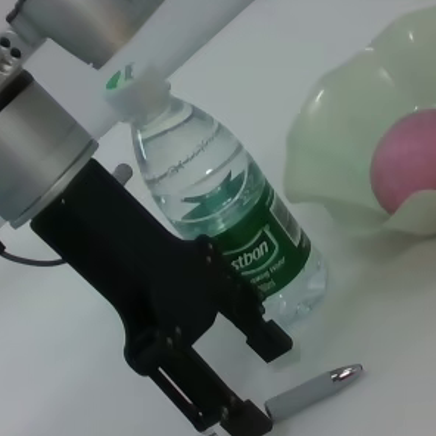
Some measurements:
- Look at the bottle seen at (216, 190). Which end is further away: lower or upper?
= the lower end
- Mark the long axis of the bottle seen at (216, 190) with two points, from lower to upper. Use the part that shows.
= (315, 307) and (116, 73)
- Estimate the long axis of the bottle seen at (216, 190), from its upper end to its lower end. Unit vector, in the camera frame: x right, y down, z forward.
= [0.62, 0.72, 0.30]
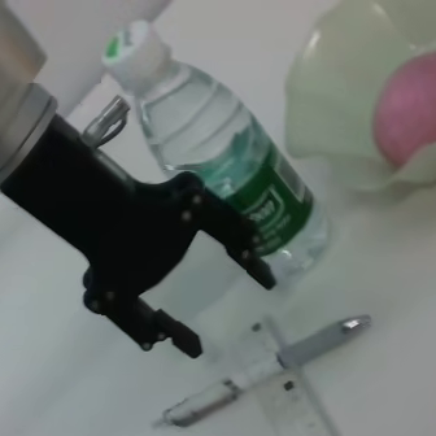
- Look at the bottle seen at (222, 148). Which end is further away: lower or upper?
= the lower end
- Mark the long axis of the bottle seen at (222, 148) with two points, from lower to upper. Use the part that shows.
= (323, 255) and (116, 35)
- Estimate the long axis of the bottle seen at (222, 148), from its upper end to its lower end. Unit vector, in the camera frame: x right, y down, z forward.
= [0.66, 0.65, 0.39]
